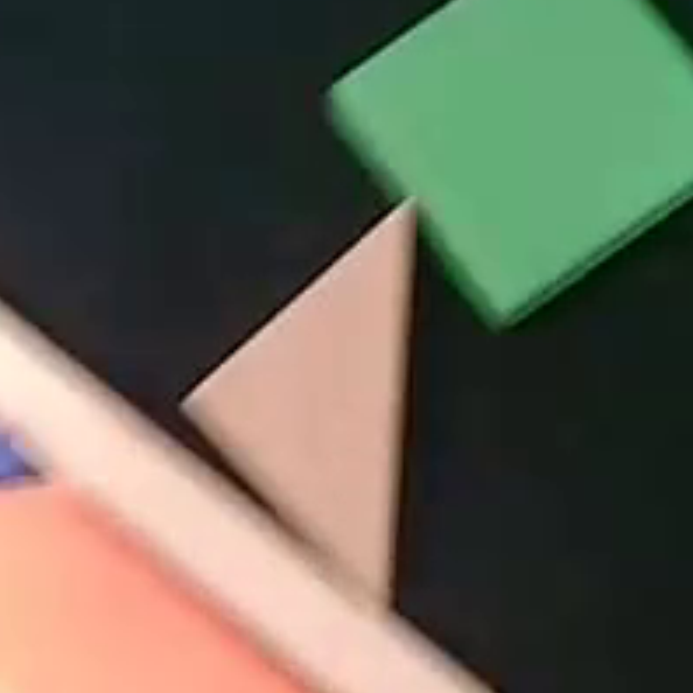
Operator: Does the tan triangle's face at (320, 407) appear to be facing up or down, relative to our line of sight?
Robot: Up
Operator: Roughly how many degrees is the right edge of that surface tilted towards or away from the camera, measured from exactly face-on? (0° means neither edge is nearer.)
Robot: 2 deg towards
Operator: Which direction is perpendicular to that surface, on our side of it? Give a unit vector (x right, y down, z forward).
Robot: (-0.01, -0.18, -0.98)
